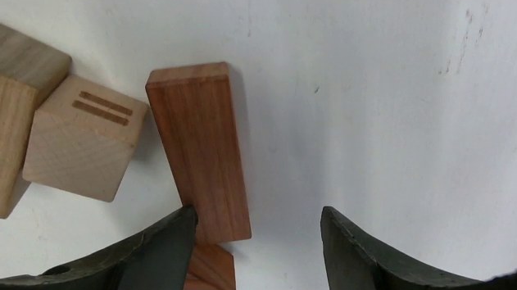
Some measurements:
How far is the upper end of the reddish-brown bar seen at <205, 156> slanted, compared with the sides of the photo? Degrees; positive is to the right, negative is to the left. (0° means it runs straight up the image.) -16
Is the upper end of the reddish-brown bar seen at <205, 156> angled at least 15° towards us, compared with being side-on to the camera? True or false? True
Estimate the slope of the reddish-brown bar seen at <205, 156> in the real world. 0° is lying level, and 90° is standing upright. 1°
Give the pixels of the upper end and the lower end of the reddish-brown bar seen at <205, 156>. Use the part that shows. <179, 65> and <231, 243>
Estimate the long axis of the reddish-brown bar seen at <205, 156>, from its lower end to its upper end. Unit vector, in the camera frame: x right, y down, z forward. x=-0.13, y=-0.82, z=-0.55
